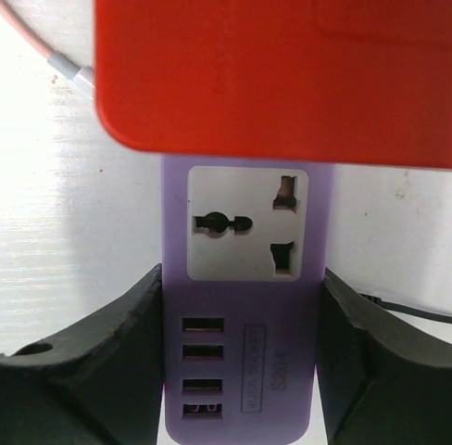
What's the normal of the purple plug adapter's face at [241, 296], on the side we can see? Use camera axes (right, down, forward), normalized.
x=0.07, y=0.27, z=-0.96

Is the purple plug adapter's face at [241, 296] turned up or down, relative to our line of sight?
down

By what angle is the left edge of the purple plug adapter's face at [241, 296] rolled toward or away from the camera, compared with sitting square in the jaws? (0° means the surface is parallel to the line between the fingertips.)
7 degrees toward the camera

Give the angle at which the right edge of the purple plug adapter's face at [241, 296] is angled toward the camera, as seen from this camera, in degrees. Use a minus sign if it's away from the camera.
-7

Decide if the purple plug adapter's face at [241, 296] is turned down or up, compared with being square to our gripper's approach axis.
up

